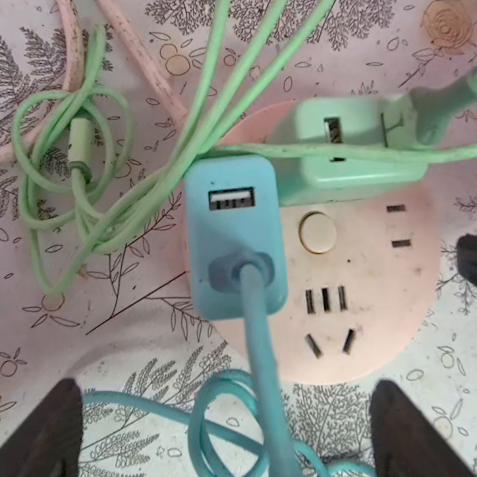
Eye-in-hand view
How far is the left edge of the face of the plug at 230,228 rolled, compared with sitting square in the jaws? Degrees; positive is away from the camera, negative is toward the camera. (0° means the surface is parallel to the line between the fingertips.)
-3

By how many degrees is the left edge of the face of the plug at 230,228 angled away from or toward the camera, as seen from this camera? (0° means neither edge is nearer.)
Toward the camera by 3 degrees.

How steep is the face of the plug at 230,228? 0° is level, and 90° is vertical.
5 degrees.

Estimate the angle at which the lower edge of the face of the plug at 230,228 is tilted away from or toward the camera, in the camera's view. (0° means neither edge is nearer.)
Toward the camera by 6 degrees.

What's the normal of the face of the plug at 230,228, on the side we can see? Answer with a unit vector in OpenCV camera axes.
[0.08, -0.09, -0.99]

